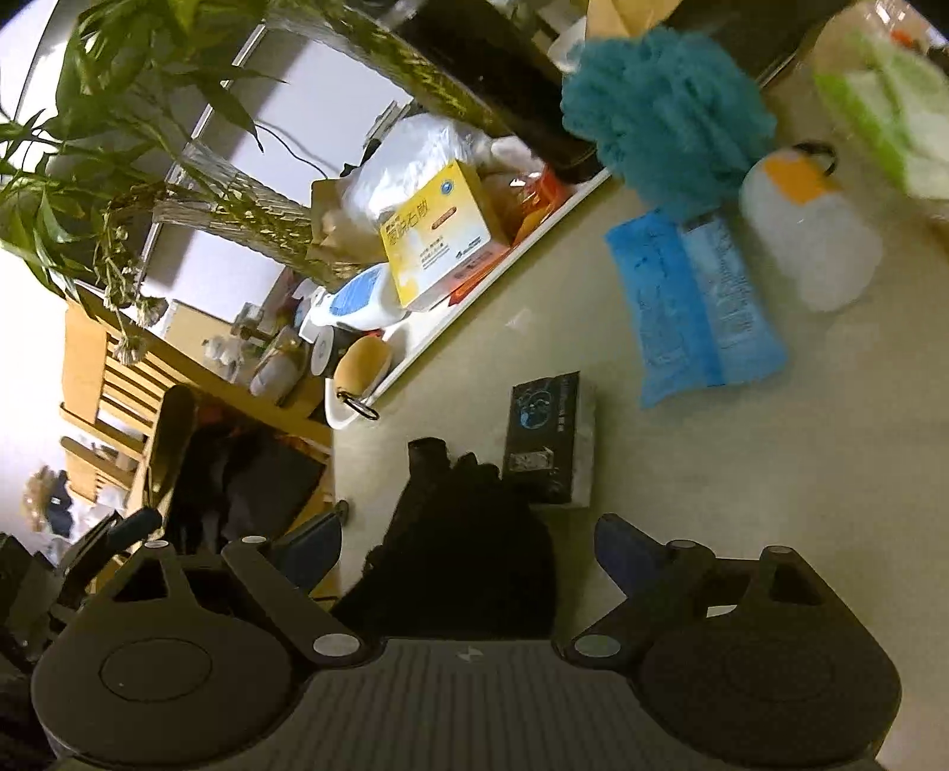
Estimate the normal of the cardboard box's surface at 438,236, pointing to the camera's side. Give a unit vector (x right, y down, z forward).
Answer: (-0.63, -0.02, -0.77)
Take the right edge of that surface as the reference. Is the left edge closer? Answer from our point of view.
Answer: No
